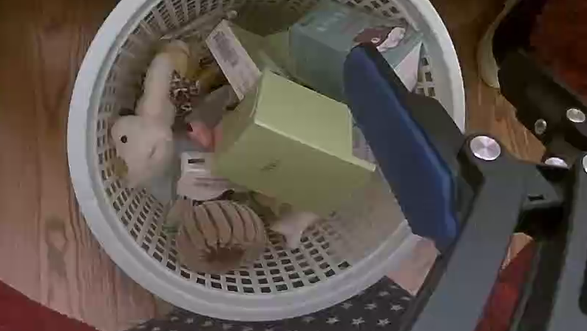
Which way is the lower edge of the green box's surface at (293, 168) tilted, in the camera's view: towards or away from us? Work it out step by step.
Normal (right, down, forward): (-0.03, 0.74, -0.67)
Result: Away.
